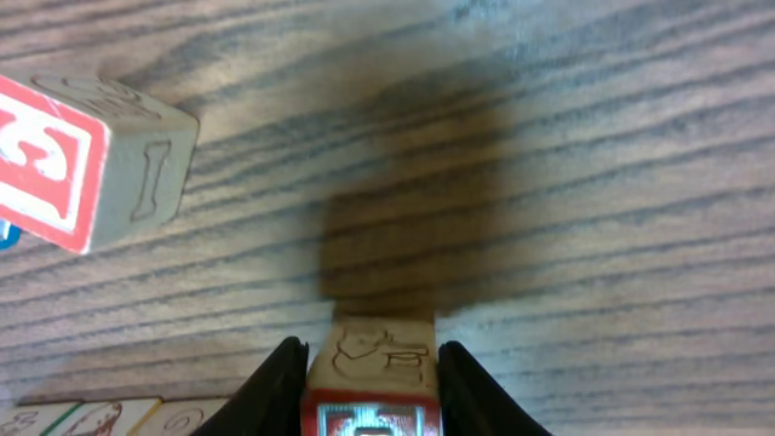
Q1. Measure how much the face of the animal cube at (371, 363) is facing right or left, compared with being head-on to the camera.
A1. 2 degrees right

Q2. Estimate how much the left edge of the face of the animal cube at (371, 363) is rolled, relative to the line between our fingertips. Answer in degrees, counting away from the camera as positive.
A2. -1

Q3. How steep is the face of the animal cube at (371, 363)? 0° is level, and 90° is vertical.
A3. 81 degrees

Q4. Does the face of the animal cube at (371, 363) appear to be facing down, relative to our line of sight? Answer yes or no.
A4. no

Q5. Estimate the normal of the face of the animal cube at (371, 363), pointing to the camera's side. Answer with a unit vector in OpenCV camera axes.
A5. (0.03, -0.99, -0.12)

